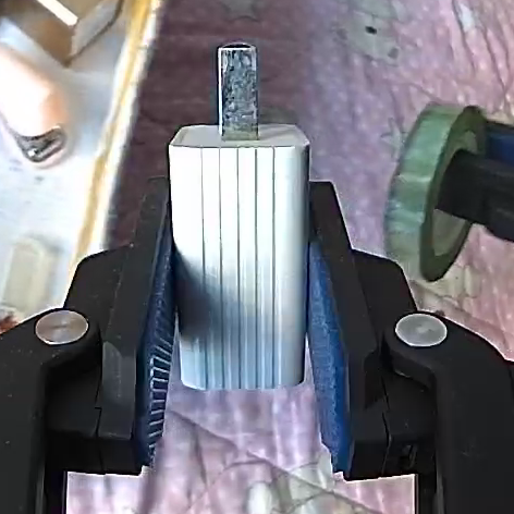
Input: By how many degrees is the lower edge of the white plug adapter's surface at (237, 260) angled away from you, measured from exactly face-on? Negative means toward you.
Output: 23
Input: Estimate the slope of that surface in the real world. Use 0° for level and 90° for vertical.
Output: 42 degrees
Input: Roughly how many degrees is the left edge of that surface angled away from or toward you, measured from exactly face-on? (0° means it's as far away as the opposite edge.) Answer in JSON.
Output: {"direction": "away", "degrees": 3}
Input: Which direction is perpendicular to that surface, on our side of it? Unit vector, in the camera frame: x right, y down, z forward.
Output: [-0.02, 0.38, -0.92]
